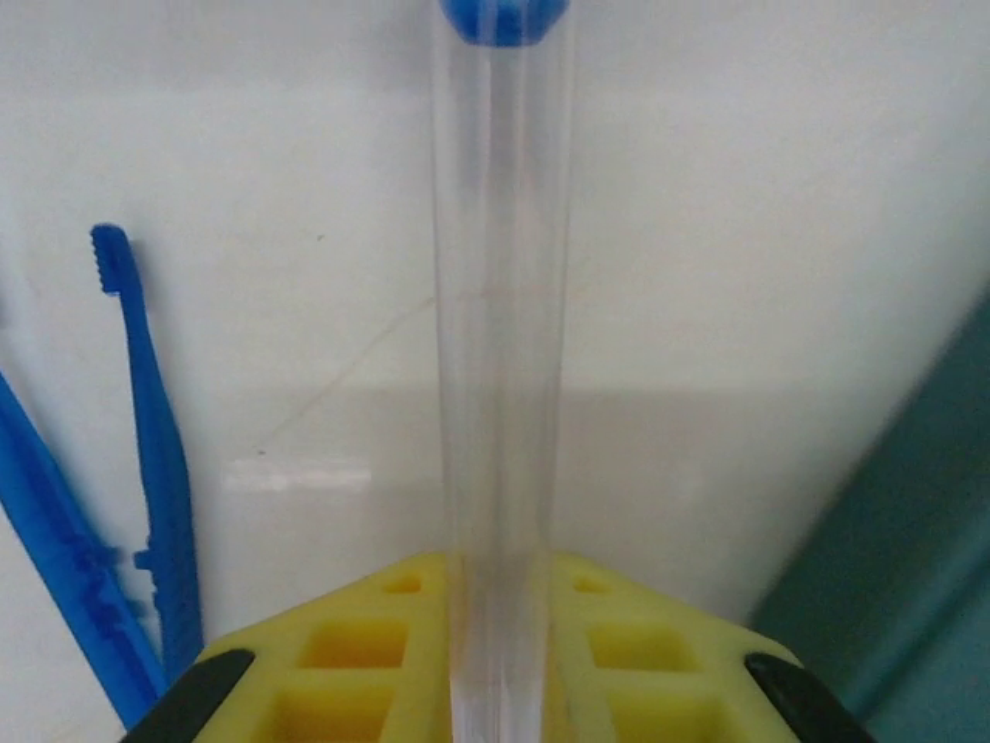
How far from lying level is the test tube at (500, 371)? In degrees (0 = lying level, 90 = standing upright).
2 deg.

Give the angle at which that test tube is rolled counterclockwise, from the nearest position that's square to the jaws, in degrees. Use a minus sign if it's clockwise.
1

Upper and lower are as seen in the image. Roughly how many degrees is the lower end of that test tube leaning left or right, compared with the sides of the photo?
0 deg.

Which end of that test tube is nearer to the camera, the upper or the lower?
Upper.

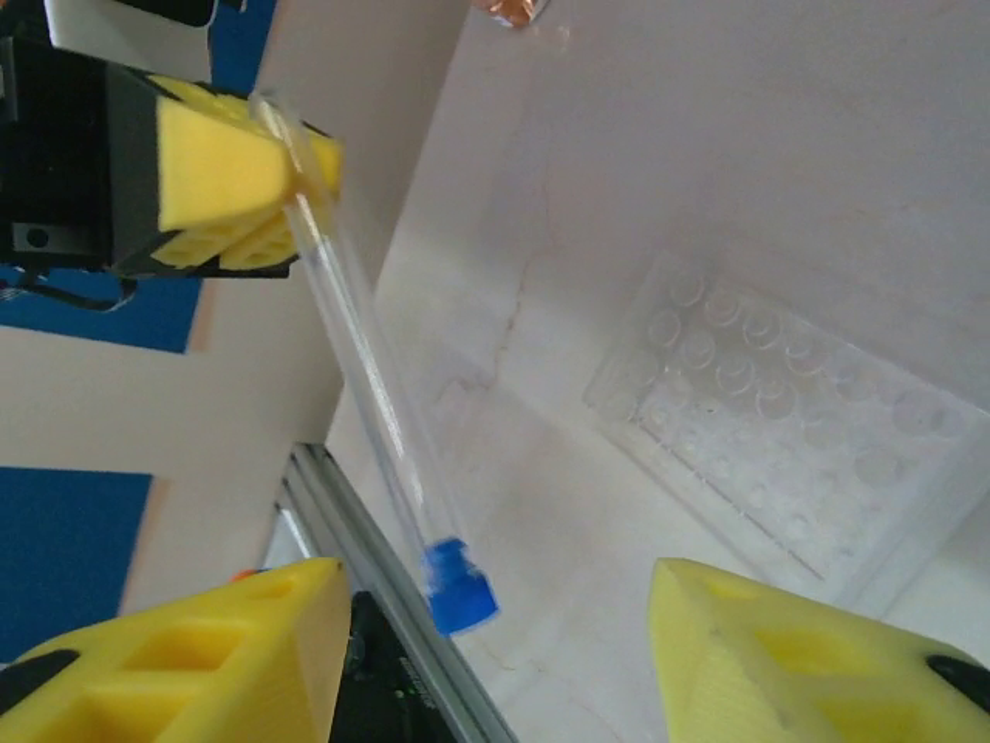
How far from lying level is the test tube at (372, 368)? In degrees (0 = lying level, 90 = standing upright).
19 deg.

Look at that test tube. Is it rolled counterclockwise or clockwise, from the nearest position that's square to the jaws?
Counterclockwise.

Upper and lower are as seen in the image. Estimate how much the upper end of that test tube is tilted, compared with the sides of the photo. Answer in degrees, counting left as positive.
21

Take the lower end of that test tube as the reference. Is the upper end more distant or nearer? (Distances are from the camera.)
More distant.

